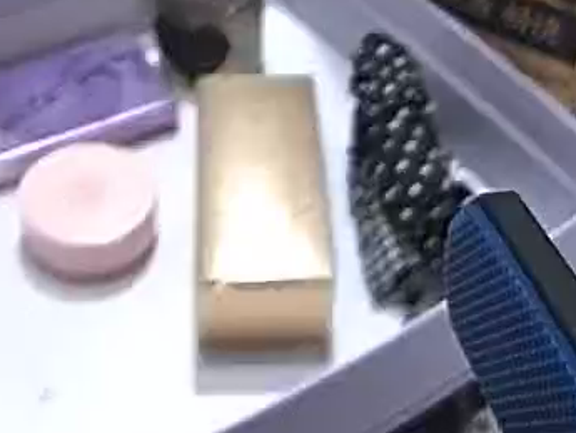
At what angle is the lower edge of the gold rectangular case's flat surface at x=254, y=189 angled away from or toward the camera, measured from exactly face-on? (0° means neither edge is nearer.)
Toward the camera by 42°
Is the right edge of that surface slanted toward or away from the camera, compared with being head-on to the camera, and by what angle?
0°
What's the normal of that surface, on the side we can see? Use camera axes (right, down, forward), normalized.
[0.02, -0.65, -0.76]
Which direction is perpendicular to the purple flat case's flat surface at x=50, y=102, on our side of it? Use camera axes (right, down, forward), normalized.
[0.07, -0.64, -0.77]
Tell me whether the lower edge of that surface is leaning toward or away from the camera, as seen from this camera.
Toward the camera
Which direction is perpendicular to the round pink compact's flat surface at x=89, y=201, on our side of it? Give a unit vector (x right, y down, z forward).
[0.05, -0.63, -0.78]
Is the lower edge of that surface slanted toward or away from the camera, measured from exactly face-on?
Toward the camera
